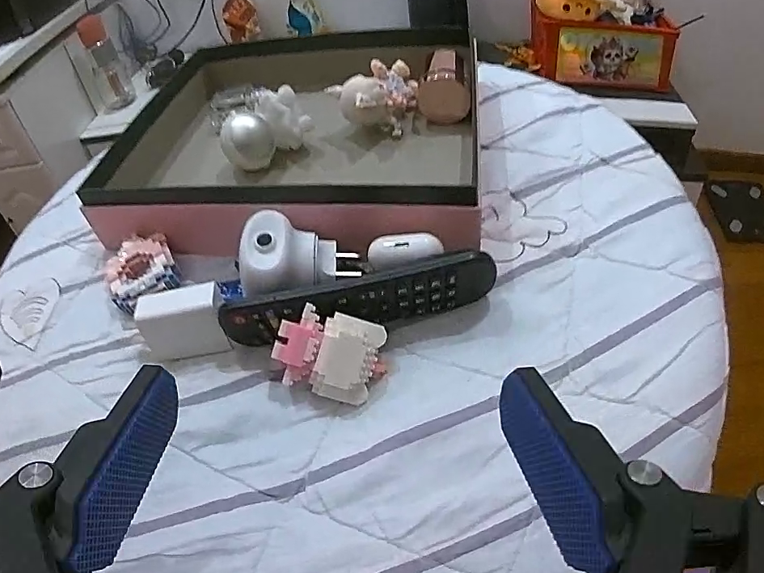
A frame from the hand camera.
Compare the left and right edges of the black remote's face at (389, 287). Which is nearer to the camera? left
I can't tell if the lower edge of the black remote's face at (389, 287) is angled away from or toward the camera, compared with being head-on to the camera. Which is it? away
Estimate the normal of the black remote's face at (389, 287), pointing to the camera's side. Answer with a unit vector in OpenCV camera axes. (0.19, 0.76, -0.62)
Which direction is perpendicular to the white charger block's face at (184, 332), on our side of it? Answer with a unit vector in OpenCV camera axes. (0.17, 0.57, -0.80)
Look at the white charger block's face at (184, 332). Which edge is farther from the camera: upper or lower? lower
